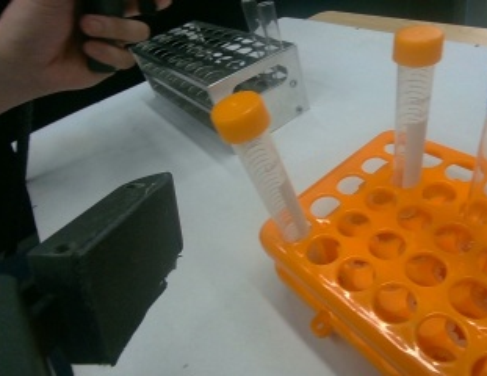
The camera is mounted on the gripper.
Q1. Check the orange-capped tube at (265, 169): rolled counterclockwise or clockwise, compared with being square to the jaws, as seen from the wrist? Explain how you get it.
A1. Ends: lower (298, 239); upper (230, 95)
Axis, upper to lower (right, down, forward): [0.36, 0.65, 0.67]
Fingers: [0.19, -0.31, 0.93]
Result: CCW

